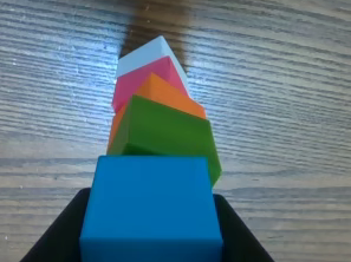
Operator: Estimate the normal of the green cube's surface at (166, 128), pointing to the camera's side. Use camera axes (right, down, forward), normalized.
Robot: (0.38, -0.66, -0.65)
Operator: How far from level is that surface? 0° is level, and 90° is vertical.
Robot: 77 deg.
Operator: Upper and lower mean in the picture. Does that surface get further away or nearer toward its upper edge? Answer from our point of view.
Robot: Further away.
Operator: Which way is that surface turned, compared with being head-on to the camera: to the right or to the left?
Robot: Right.
